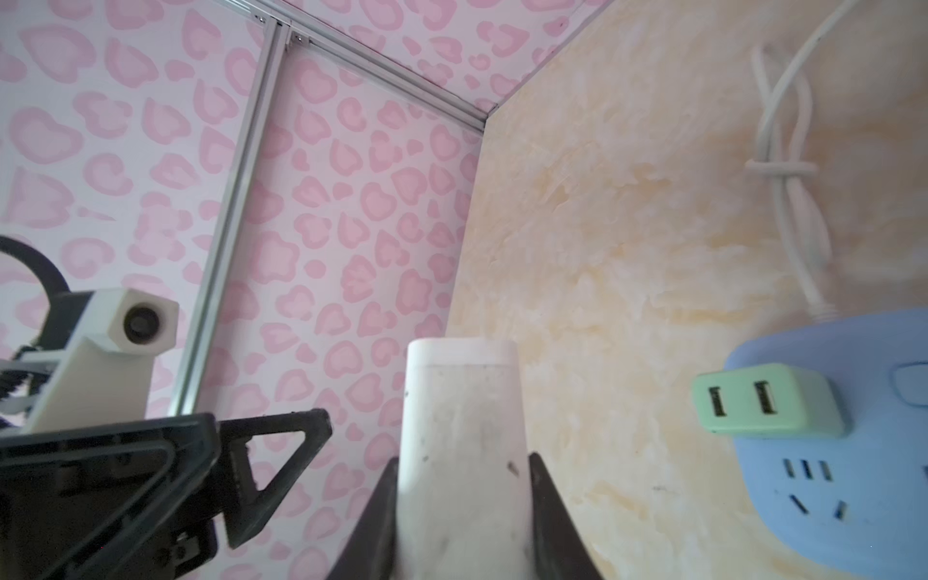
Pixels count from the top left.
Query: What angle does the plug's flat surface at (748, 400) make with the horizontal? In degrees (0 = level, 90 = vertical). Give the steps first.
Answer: Normal (right, down, forward): [-0.88, -0.23, -0.41]
Up: [-0.88, -0.22, -0.42]
Result: 1 degree
